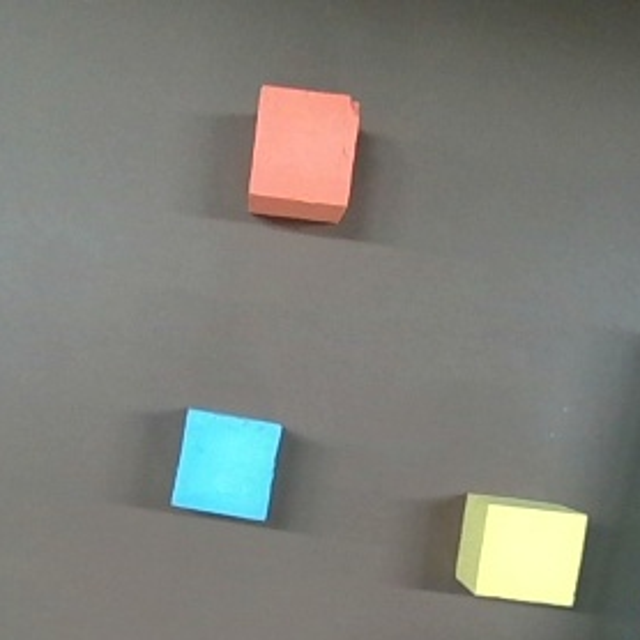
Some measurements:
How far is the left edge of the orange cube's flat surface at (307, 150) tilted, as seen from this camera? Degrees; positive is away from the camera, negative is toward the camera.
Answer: -3
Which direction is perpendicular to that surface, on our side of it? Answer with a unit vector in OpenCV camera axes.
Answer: x=0.06, y=0.00, z=-1.00
